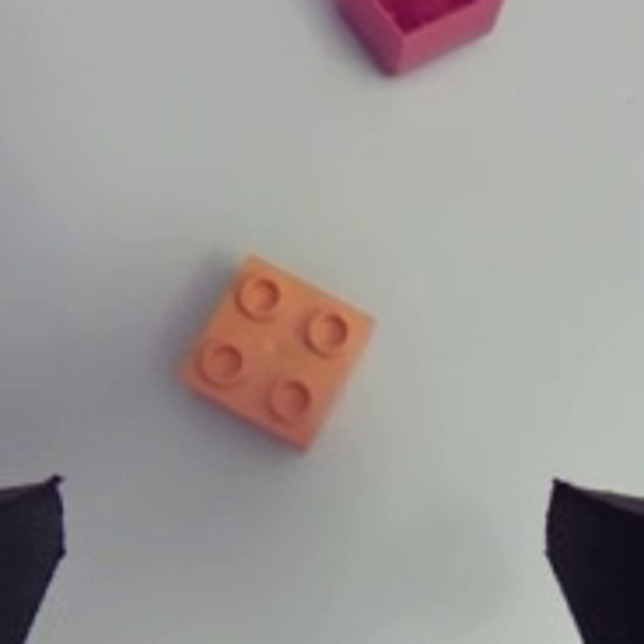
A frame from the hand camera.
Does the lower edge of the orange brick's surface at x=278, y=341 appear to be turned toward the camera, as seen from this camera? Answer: yes
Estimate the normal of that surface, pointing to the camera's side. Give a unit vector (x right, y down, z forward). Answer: x=-0.03, y=-0.17, z=-0.99
